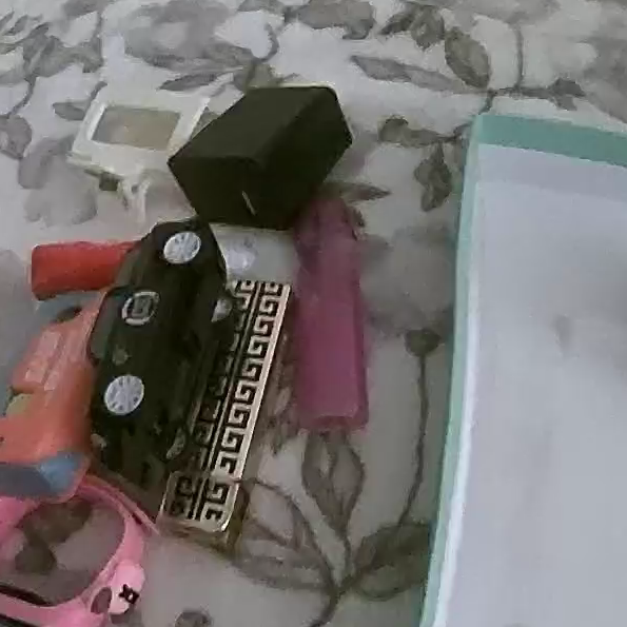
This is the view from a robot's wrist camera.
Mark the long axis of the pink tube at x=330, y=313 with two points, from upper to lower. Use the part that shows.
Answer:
x=329, y=198 and x=328, y=429
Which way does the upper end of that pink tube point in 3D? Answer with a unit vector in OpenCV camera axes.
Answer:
(0.02, -0.84, 0.54)
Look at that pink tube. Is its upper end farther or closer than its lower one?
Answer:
farther
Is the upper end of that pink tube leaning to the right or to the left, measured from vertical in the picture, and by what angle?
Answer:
0 deg
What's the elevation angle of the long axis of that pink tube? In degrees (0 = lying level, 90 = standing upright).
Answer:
0 deg
